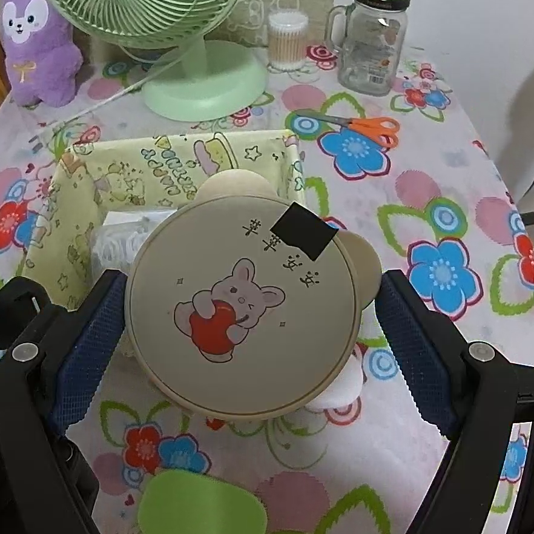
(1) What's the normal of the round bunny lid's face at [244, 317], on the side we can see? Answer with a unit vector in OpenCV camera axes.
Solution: [0.01, -0.25, -0.97]
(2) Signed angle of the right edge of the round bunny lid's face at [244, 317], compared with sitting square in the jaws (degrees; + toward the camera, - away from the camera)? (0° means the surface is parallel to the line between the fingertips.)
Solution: 1
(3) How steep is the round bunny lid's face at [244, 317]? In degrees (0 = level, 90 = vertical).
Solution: 12°
